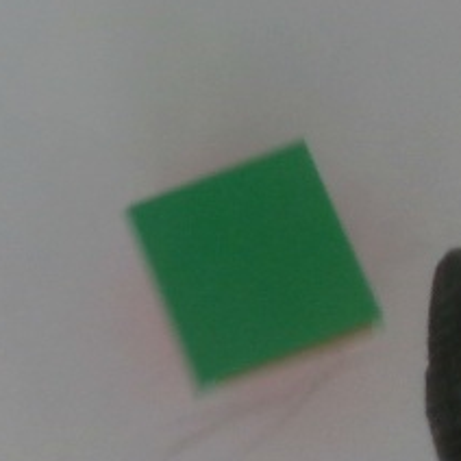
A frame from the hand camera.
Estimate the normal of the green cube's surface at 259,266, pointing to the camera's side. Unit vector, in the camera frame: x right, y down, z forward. (0.01, -0.01, -1.00)
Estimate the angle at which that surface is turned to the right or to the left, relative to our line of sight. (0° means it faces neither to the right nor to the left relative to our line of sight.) right by 2°
